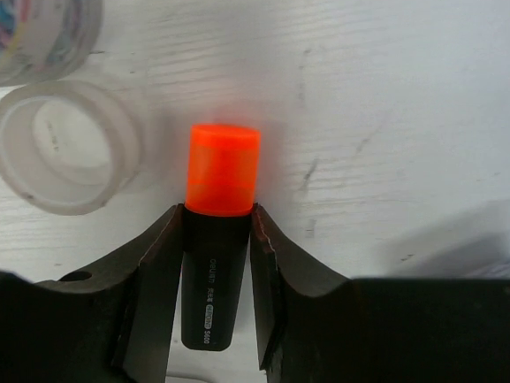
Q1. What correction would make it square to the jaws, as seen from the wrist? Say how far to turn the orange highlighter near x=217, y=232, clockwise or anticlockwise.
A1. Turn it 5 degrees anticlockwise.

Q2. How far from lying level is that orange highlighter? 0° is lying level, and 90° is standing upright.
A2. 3 degrees.

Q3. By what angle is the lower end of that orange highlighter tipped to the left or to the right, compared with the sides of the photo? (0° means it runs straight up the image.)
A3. 4 degrees to the left.

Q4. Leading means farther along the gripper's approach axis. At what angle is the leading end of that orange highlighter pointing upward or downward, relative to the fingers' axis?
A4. 55 degrees upward.

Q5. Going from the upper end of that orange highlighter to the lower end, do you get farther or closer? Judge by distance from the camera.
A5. Farther.

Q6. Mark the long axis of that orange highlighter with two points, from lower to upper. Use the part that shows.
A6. x=208, y=350 and x=225, y=125

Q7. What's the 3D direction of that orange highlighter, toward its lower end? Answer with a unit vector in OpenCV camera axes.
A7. [-0.10, 0.94, 0.31]

